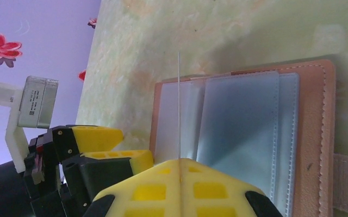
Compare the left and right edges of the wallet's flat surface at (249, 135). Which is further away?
the left edge
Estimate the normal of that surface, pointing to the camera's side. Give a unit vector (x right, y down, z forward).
(-0.79, -0.15, -0.59)
